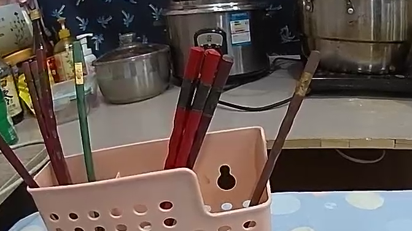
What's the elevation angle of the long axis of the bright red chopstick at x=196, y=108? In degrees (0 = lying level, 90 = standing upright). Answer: 65 deg
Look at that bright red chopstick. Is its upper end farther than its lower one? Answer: No
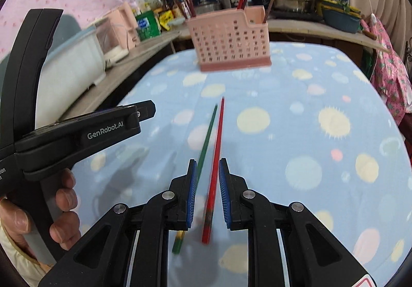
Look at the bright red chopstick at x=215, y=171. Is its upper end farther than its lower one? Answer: Yes
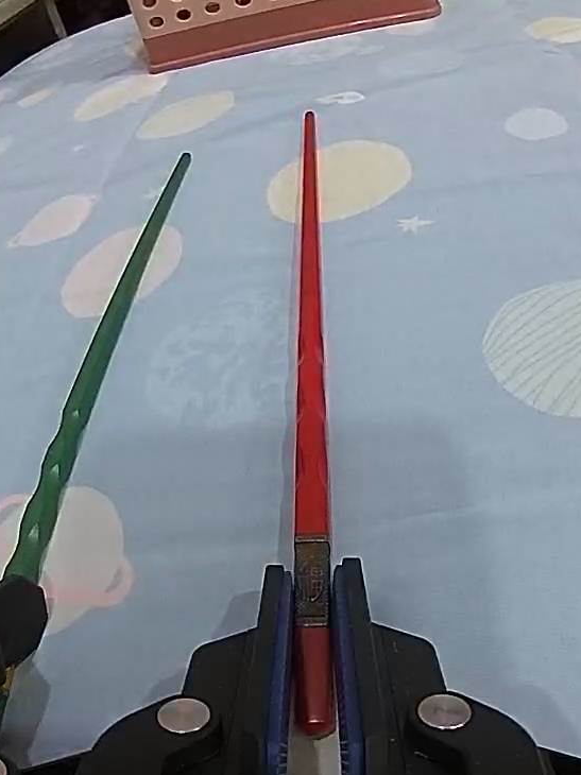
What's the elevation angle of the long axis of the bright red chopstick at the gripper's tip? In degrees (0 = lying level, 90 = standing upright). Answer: 2 deg
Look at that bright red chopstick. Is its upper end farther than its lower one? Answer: Yes
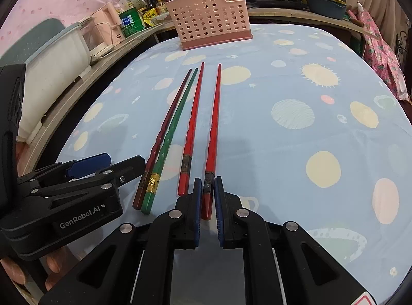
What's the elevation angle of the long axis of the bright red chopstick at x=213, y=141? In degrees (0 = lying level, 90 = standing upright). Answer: 1 deg
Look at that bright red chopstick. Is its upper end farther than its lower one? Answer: Yes
